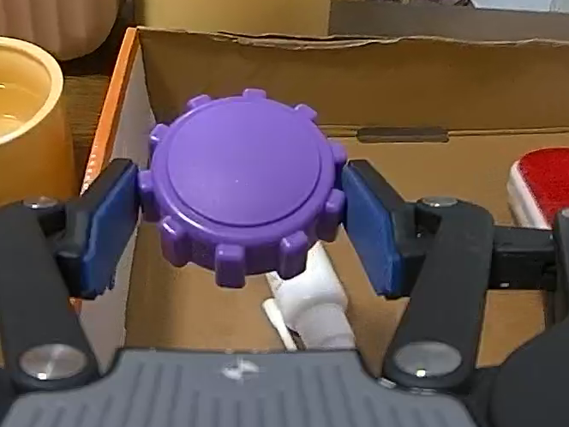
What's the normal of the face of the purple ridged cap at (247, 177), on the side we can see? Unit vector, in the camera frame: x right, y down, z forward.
x=0.01, y=-0.49, z=-0.87
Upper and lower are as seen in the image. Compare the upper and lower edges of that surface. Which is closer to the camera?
Lower.
